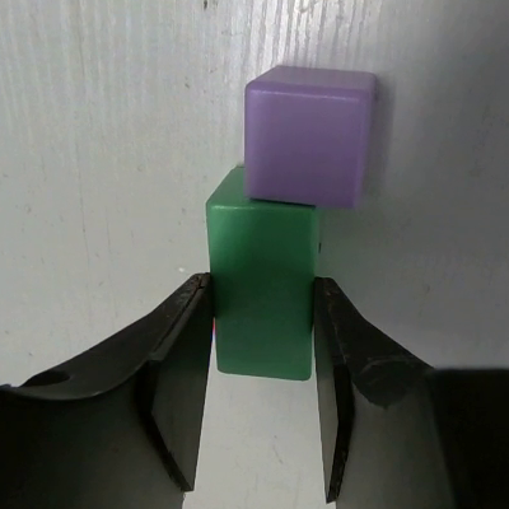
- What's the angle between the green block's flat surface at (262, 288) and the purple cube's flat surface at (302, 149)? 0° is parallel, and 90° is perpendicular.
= 6 deg
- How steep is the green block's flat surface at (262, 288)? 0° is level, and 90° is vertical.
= 7 deg
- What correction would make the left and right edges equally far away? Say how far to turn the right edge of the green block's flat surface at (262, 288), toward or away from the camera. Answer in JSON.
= {"turn": "away", "degrees": 9}
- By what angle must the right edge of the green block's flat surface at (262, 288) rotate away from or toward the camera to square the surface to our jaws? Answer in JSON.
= {"turn": "away", "degrees": 5}
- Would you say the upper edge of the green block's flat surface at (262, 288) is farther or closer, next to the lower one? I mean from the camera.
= closer
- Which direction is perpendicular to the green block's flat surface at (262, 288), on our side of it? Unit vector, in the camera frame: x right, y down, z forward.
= (-0.15, 0.46, -0.87)
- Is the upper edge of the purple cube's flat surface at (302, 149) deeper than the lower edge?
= no
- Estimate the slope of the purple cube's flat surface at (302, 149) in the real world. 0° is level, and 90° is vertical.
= 5 deg
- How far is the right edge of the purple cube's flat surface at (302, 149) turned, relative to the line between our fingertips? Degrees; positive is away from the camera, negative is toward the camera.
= -9
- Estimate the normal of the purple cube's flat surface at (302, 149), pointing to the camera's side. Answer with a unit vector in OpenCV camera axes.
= (-0.21, 0.52, -0.82)
